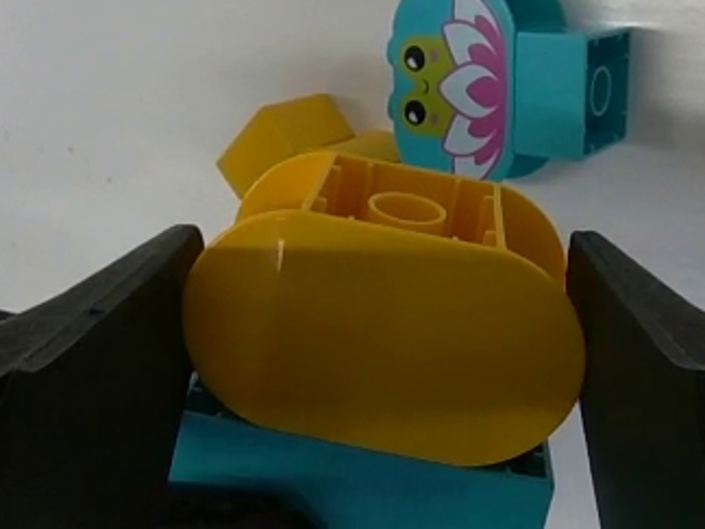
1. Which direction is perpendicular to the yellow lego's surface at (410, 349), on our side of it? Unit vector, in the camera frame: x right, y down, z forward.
(-0.08, 0.36, -0.93)
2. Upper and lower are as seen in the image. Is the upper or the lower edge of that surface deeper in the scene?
The lower edge.
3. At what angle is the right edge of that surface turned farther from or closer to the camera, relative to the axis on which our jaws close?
0 degrees.
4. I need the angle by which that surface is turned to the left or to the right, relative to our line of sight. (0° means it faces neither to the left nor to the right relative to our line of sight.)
1 degree to the left.
